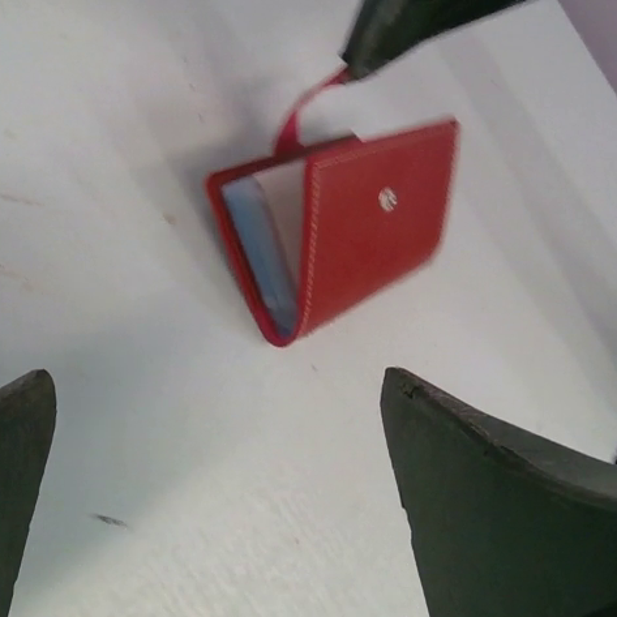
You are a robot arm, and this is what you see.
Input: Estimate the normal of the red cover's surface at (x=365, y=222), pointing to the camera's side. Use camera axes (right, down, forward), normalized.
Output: (0.80, 0.28, -0.53)
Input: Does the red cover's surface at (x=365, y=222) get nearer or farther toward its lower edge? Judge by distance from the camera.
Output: Farther
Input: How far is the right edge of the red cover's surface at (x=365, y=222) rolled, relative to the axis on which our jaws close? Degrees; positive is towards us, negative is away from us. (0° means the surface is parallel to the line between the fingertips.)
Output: -45
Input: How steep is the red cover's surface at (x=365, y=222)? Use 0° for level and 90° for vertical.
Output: 38°
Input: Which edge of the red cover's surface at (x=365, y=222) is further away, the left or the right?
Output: Right
